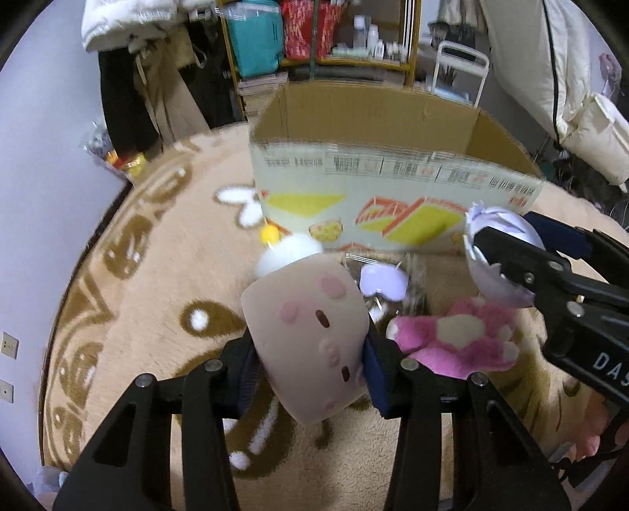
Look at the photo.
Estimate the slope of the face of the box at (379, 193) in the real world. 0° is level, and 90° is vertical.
88 degrees
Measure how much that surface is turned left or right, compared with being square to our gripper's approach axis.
left by 4 degrees
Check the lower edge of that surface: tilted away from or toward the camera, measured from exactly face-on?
away
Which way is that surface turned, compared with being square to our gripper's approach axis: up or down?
down
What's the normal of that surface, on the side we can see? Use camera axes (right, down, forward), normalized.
x=-0.04, y=0.84, z=-0.54
